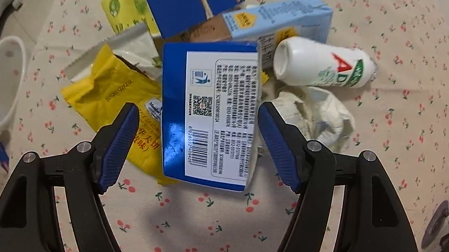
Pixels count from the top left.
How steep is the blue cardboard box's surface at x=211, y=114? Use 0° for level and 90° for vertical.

27 deg

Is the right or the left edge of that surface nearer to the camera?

the right edge

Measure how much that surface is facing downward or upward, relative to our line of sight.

downward by 15 deg

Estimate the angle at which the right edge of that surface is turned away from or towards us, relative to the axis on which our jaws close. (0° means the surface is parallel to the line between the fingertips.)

towards us by 23 deg

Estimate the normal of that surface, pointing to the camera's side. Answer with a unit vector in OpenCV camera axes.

x=-0.27, y=0.29, z=-0.92

